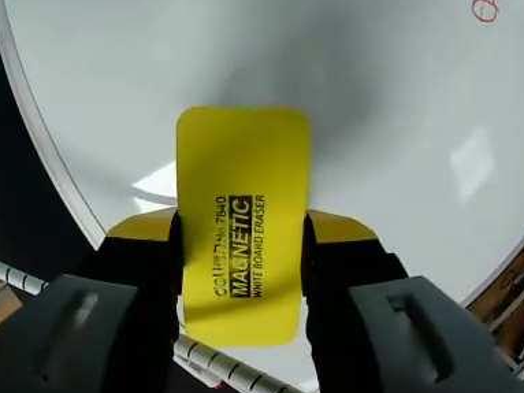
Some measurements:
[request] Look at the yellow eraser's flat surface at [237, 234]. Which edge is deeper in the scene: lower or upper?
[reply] Lower.
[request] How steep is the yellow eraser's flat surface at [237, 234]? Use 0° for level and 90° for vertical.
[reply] 6°.
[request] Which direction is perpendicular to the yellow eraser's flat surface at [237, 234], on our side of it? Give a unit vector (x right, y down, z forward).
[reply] [0.09, 0.24, -0.97]
